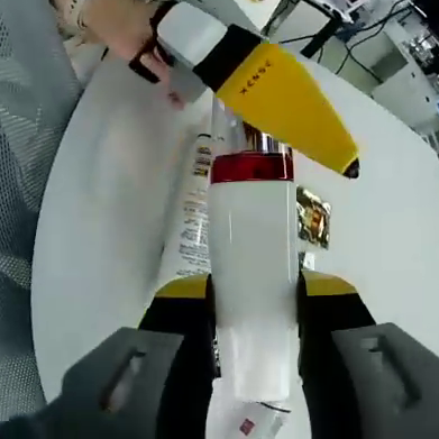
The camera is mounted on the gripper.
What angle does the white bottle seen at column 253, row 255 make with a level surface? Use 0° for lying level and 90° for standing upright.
17°

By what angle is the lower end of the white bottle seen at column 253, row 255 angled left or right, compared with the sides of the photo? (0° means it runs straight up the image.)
right by 2°

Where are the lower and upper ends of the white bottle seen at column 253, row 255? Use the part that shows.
column 258, row 402 and column 249, row 103

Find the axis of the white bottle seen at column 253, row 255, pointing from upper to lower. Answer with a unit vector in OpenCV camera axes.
x=0.02, y=1.00, z=0.05

